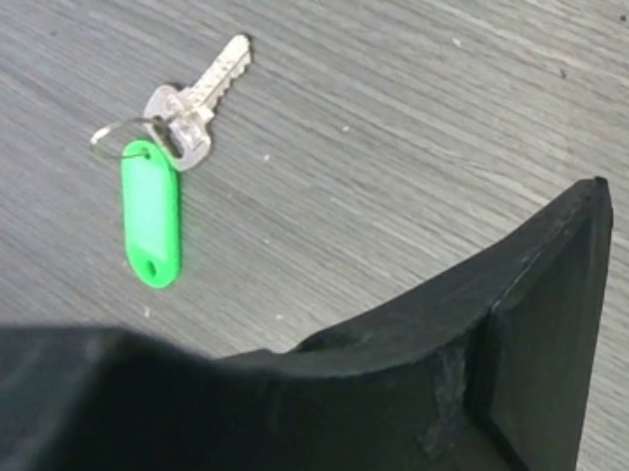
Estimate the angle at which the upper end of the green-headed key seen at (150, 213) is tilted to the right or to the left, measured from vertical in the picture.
6 degrees left
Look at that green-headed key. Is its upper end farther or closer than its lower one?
closer
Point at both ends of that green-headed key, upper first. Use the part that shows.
(143, 139) and (158, 288)
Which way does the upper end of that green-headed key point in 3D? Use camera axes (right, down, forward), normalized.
x=-0.06, y=-0.91, z=-0.41
